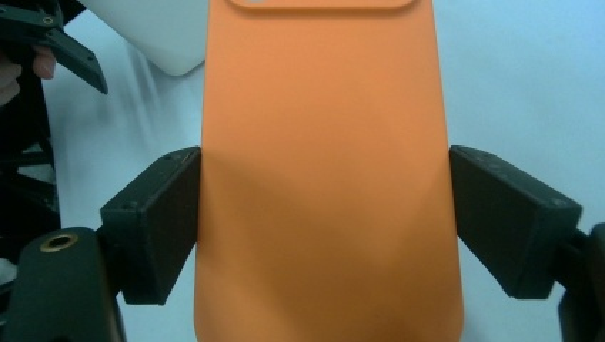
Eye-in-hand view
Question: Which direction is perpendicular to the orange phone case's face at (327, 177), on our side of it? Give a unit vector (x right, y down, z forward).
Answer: [0.01, -0.15, -0.99]

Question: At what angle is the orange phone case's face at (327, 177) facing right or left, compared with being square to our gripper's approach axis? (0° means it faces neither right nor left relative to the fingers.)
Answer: 0°

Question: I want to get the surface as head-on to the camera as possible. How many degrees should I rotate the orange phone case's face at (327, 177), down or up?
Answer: turn it 7° down

